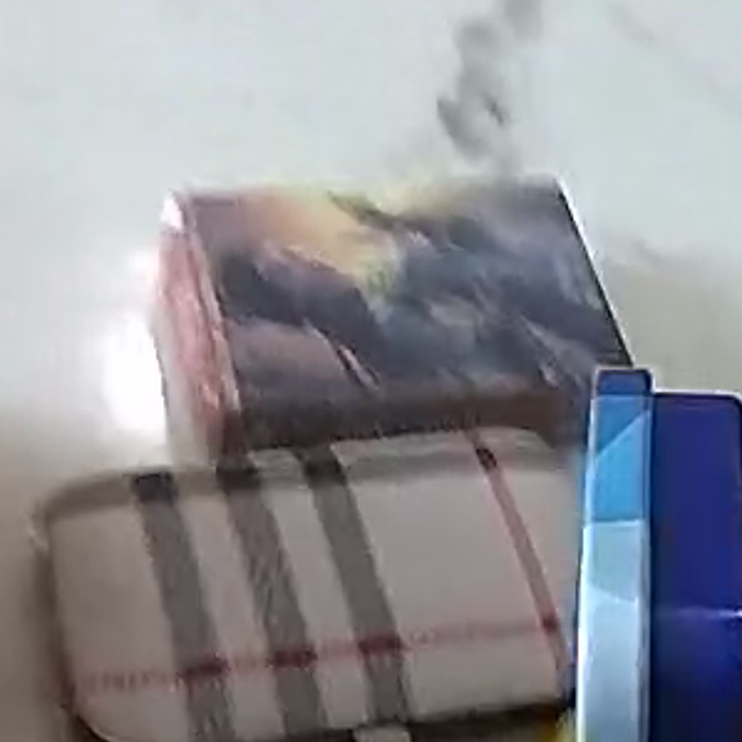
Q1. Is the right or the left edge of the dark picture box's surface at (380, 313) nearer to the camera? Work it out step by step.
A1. Normal (right, down, forward): (0.21, -0.61, -0.76)
Result: the left edge

